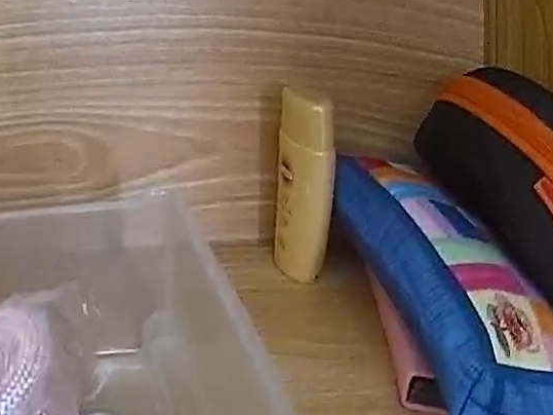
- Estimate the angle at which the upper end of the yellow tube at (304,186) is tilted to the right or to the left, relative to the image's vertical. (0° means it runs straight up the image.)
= 5° to the right
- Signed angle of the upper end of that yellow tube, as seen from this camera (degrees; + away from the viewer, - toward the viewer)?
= -22
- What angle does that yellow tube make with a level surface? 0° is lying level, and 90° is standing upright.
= 89°
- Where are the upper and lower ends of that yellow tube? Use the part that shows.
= (308,90) and (293,281)
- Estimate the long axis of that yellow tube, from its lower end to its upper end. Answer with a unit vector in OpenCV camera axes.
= [0.12, -0.91, -0.40]
